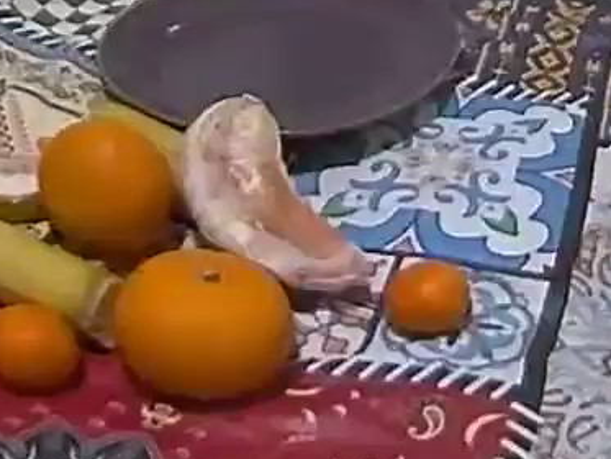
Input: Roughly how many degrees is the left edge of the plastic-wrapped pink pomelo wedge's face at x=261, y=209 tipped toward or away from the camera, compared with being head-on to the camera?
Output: Toward the camera by 2 deg.
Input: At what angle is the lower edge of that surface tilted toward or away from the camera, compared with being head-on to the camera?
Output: Toward the camera by 25 deg.
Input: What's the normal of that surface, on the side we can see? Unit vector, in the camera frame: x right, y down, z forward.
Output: (0.05, -0.41, -0.91)
